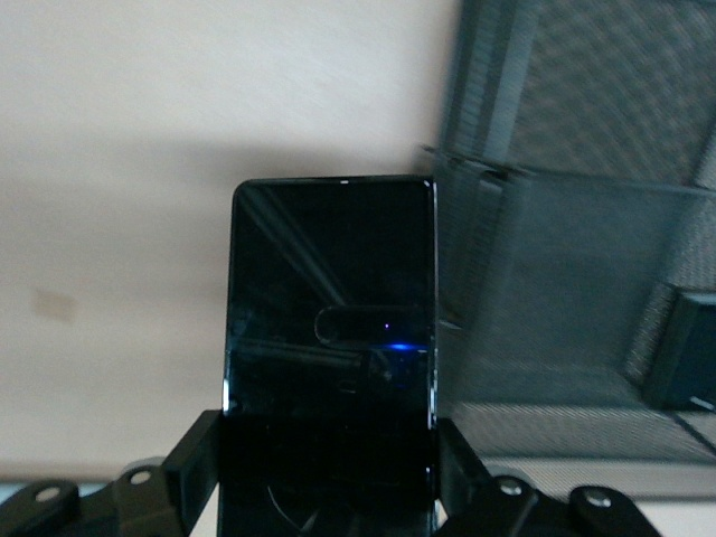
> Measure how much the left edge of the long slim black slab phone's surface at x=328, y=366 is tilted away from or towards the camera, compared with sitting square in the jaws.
Away by 7 deg
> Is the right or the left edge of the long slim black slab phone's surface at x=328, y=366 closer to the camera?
Right
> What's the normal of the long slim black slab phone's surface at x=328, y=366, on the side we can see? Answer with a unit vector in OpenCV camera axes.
x=-0.13, y=-0.09, z=-0.99
